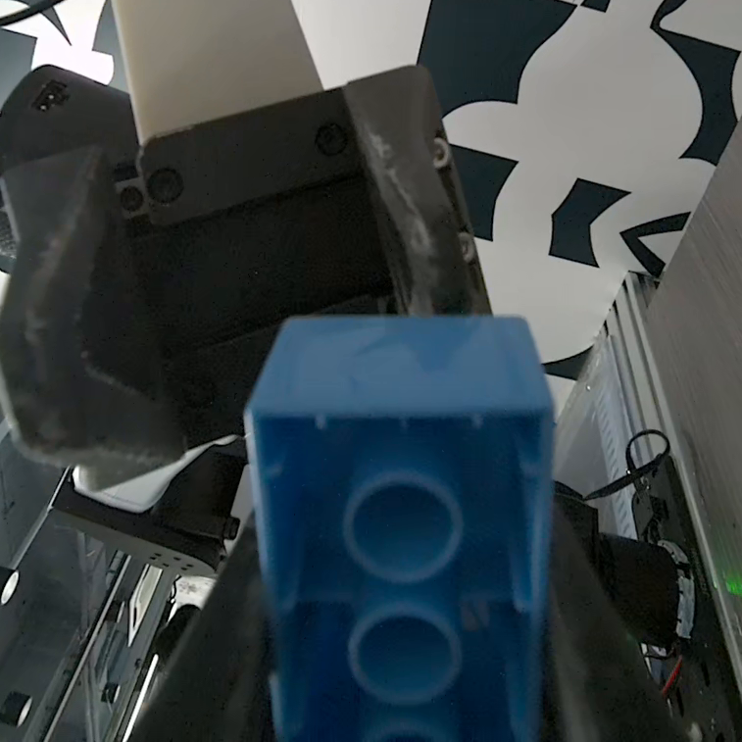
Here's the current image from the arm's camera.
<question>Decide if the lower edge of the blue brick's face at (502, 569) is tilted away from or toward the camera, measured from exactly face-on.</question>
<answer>away from the camera</answer>
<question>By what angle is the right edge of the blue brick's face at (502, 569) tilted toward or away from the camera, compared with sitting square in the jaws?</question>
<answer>away from the camera by 2 degrees</answer>
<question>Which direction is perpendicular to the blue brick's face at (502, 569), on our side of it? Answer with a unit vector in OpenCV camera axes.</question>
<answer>(-0.06, 0.47, -0.88)</answer>
